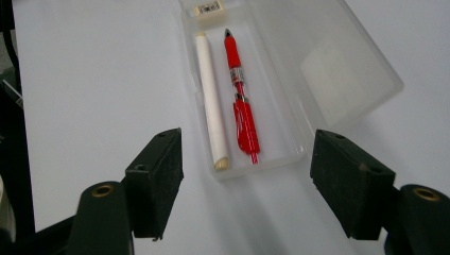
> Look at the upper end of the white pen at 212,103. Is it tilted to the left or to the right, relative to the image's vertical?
Left
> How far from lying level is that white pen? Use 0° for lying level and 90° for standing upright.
2°
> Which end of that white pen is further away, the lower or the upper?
Upper
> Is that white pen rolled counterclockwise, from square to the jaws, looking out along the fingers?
Yes
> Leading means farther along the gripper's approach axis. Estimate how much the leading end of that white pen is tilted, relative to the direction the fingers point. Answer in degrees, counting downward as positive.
-46
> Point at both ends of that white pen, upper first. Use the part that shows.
200,32 and 223,169
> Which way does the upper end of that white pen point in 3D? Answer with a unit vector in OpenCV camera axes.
(-0.17, -0.89, 0.42)
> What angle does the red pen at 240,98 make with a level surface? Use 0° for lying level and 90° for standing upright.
3°
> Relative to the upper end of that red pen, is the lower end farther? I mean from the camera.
No
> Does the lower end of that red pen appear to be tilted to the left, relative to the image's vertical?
No
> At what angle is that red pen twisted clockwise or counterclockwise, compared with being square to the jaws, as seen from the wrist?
CCW by 9°
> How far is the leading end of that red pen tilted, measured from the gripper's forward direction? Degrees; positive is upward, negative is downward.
48
